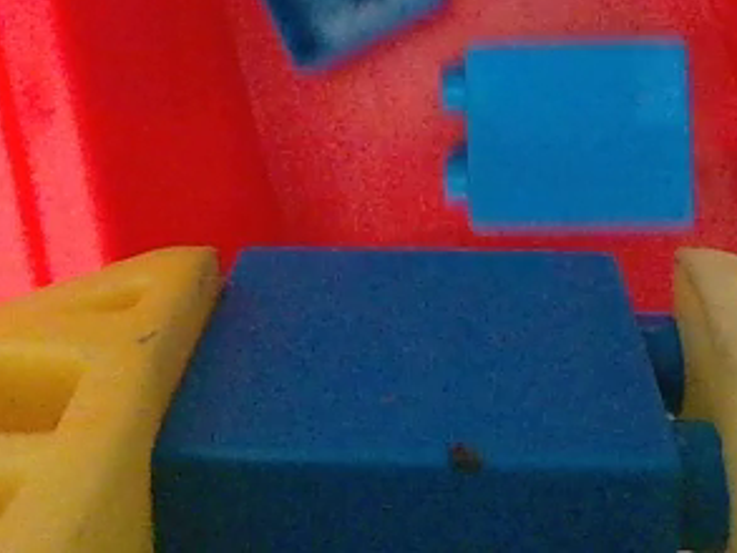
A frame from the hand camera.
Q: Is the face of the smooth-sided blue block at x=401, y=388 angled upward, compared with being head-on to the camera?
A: yes
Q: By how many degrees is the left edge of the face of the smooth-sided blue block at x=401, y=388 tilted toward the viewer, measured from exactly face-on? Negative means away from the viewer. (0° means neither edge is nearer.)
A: -1
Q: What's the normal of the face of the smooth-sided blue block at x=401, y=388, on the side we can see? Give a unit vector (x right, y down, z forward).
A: x=-0.02, y=-0.85, z=-0.52
